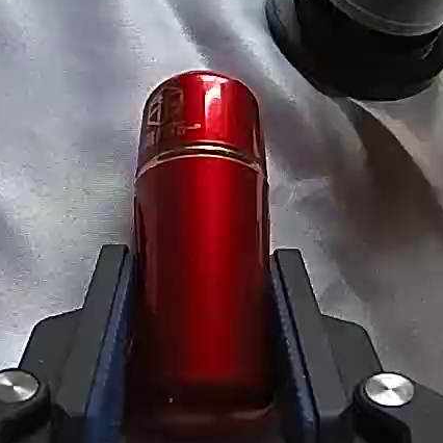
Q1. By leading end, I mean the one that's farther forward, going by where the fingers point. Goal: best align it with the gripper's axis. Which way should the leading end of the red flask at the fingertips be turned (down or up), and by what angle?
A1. Turn it down by 39°.

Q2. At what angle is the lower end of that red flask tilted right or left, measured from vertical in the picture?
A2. 0°.

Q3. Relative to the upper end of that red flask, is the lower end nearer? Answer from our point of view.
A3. Yep.

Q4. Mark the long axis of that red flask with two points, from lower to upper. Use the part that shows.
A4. 204,430 and 202,71

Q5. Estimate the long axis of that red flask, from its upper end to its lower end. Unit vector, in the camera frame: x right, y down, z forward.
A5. x=0.02, y=0.91, z=-0.41

